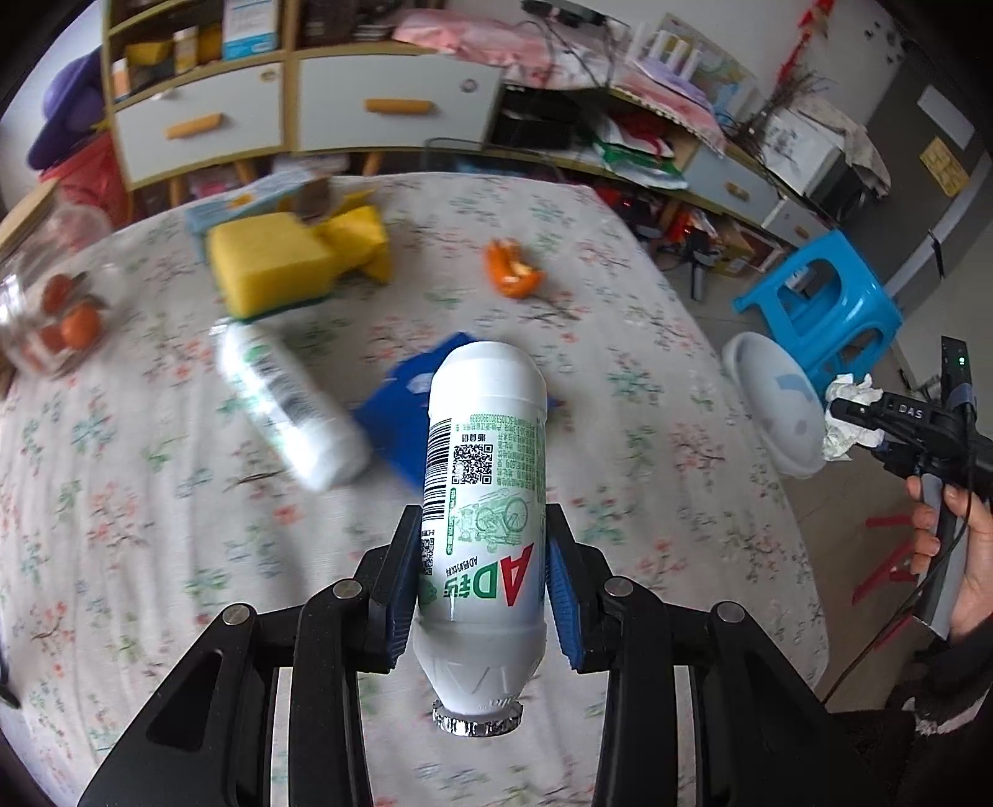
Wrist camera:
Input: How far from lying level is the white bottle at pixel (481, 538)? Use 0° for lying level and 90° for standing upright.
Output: 4 deg
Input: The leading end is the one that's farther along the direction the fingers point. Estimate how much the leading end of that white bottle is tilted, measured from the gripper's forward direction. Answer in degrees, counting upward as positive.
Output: 51
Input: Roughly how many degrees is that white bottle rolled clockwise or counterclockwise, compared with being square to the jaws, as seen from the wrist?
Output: CW by 3 deg
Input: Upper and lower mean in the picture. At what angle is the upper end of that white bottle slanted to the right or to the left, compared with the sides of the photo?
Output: right by 2 deg
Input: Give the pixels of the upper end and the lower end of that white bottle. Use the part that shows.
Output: (489, 341) and (474, 731)
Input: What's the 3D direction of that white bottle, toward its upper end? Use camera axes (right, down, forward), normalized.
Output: x=0.02, y=-0.90, z=0.44
